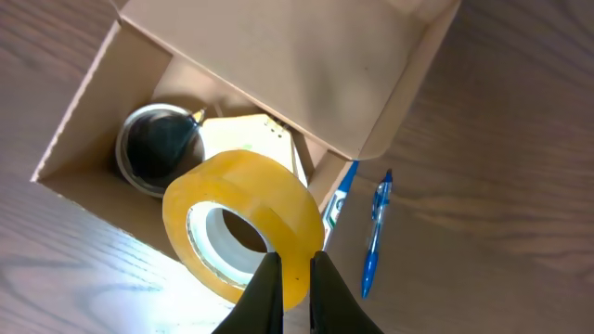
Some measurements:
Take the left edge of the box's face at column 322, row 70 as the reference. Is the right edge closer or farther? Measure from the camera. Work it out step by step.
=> Normal (right, down, forward): (0.14, -0.07, -0.99)
Result: Farther
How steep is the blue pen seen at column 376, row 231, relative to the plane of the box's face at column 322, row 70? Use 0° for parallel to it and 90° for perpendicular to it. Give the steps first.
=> Ends: lower column 365, row 298; upper column 386, row 168
Axis, upper to lower (right, down, forward): (-0.13, 0.98, 0.12)
Other normal: (0.14, -0.07, -0.99)
Result: 12 degrees
